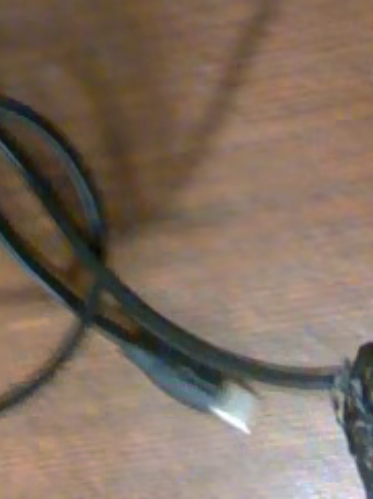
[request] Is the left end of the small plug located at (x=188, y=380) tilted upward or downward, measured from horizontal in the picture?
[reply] upward
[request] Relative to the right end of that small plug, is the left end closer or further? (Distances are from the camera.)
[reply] closer
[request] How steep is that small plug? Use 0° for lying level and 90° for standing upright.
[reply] 2 degrees
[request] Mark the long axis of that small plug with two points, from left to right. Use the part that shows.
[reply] (x=125, y=346) and (x=256, y=416)
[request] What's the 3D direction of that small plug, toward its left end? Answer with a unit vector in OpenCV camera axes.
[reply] x=-0.87, y=-0.45, z=-0.20
